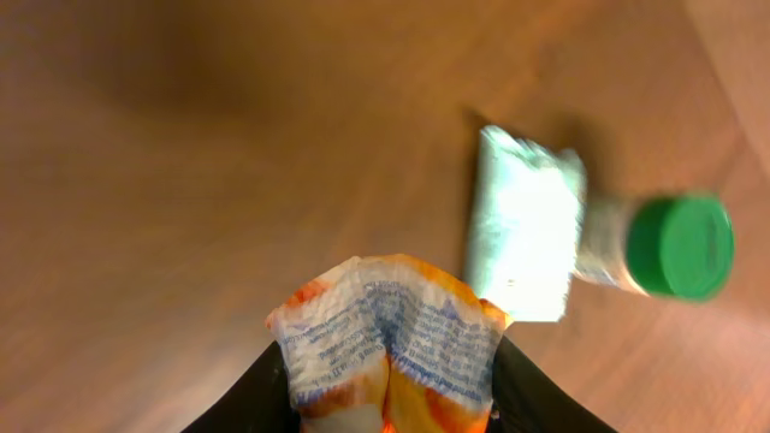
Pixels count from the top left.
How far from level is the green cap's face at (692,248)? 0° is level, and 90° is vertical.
4°
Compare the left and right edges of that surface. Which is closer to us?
Left
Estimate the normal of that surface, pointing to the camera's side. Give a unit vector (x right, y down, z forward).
(0.28, -0.02, -0.96)
